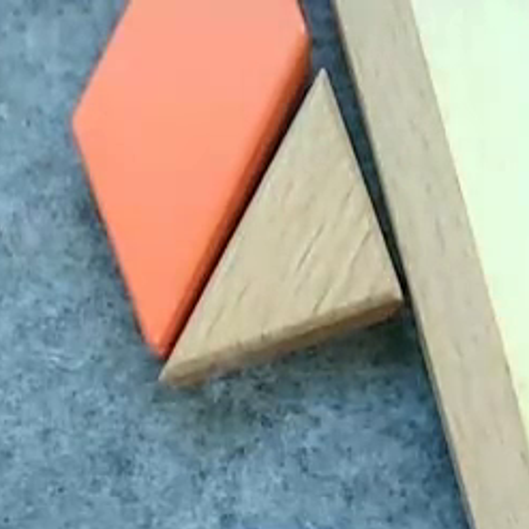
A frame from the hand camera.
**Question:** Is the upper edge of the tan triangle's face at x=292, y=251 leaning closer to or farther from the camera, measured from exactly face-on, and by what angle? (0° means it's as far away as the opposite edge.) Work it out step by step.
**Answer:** Normal (right, down, forward): x=-0.15, y=-0.38, z=-0.91
Result: 23° farther

